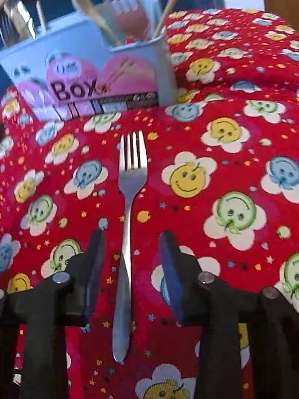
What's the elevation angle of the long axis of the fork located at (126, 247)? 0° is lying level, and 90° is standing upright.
0 degrees
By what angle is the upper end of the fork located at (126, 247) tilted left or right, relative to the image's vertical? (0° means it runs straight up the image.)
4 degrees right
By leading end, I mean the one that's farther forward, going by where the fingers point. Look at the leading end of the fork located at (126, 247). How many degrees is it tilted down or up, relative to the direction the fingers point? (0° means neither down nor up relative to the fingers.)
43 degrees up
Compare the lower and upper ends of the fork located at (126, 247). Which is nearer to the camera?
The lower end
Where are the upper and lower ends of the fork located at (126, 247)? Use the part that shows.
(134, 130) and (118, 362)
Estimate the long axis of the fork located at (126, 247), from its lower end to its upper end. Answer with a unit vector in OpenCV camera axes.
[0.02, -0.89, 0.46]
